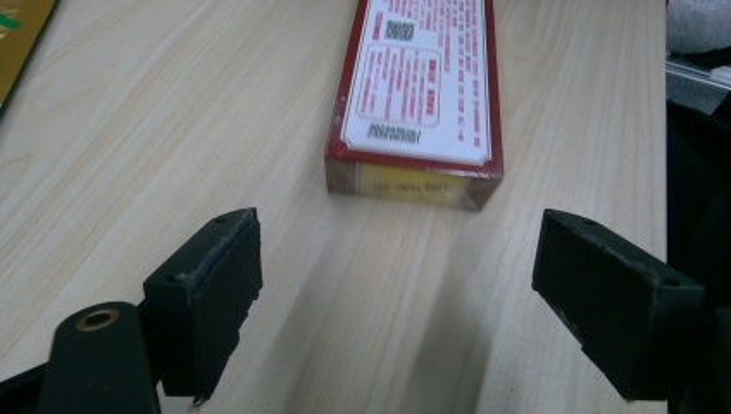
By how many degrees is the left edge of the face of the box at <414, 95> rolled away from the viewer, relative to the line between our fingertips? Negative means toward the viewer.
-3

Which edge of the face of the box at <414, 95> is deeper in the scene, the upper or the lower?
upper

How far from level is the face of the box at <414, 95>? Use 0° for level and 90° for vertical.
1°

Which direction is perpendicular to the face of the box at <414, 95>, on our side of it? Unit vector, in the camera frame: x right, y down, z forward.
[0.05, -0.45, -0.89]

